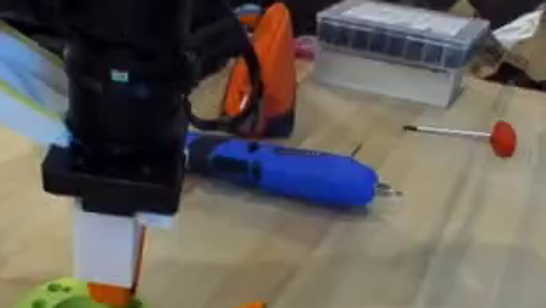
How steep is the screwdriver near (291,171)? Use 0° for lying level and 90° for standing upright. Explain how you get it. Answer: Ends: left (184,148); right (397,193)
Axis, right to left (right, down, forward): [-0.94, -0.19, 0.28]
Up: [0.07, -0.91, -0.41]
Result: 0 degrees.
